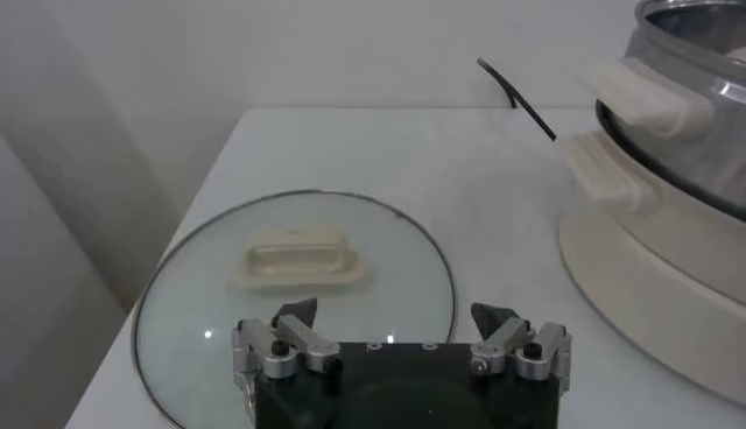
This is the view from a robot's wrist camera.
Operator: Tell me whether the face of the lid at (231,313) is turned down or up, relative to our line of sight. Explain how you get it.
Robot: Normal (right, down, forward): (0.03, -0.74, -0.67)
Result: Up
